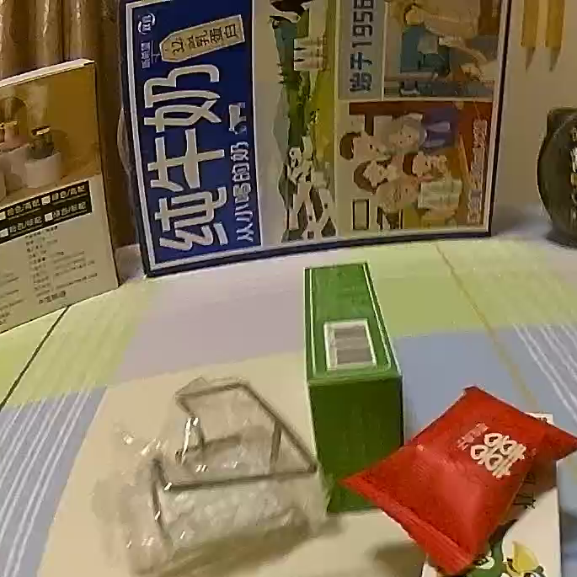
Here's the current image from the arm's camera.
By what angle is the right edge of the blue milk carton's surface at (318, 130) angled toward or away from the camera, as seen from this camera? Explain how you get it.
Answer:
Normal (right, down, forward): [0.08, 0.35, -0.93]
Result: away by 6°
